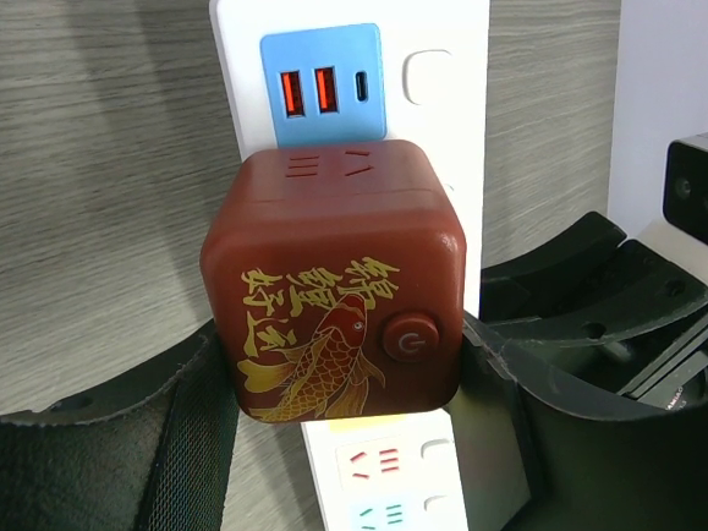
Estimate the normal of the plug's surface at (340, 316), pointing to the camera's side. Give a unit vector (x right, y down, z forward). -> x=0.05, y=0.45, z=-0.89
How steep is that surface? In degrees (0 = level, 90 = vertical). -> 40 degrees
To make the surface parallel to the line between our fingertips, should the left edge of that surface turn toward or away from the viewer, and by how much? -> turn it away from the viewer by 3 degrees
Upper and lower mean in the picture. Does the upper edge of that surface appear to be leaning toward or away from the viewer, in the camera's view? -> toward
